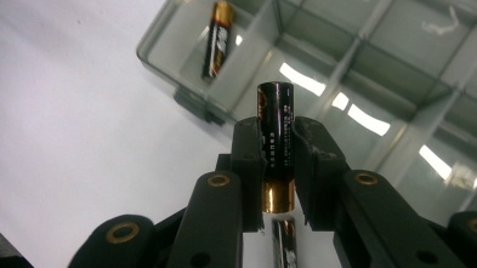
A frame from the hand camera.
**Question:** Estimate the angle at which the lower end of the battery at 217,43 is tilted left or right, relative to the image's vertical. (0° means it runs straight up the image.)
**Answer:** 12 degrees left.

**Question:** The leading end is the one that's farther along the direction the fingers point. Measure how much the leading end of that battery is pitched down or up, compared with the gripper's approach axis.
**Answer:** 73 degrees up.

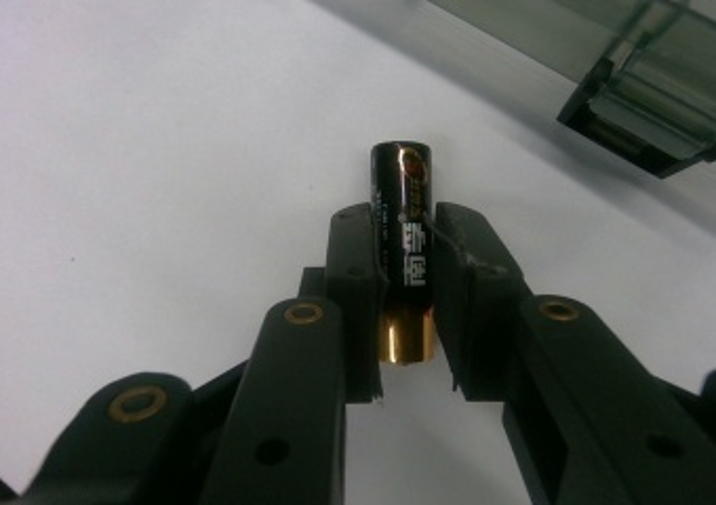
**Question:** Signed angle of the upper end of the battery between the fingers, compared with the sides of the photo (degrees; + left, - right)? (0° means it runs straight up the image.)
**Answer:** 2

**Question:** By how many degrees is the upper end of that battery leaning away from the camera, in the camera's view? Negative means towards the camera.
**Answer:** -4

